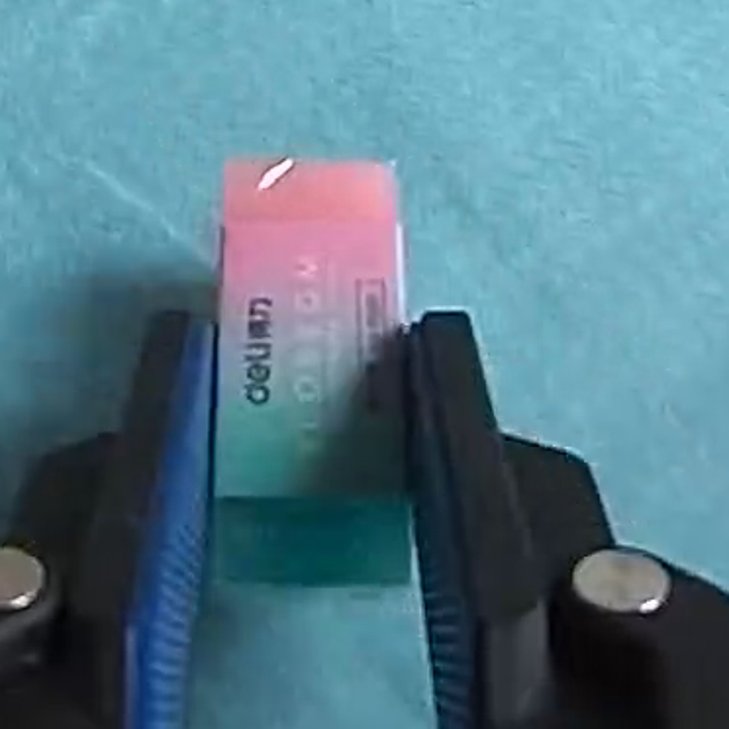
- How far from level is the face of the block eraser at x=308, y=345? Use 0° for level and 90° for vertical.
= 1 degree.
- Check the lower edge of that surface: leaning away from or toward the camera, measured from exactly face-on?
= Toward the camera.
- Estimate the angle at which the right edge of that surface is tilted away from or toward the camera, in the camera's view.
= 0 degrees.
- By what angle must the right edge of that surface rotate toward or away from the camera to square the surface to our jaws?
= 0 degrees.
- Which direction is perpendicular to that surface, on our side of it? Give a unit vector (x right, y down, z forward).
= x=0.04, y=-0.39, z=-0.92
